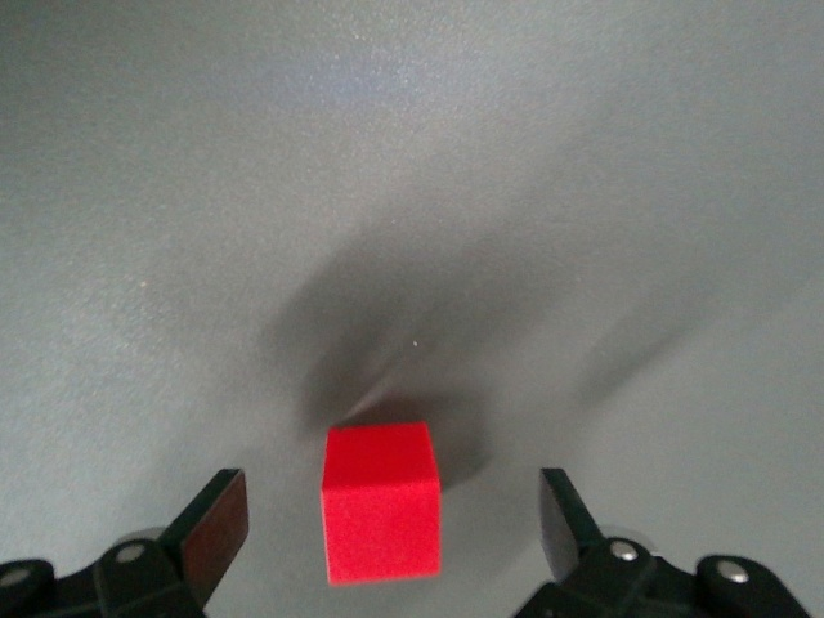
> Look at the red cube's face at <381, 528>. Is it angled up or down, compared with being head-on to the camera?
Down.
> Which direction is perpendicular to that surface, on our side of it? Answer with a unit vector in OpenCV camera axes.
(0.11, 0.27, -0.96)
